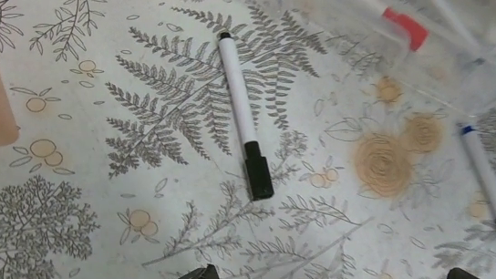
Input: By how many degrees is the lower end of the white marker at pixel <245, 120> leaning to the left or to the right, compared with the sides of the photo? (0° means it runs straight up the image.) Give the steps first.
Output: Ends: lower <264, 199>; upper <223, 32>
Result: 14 degrees to the right
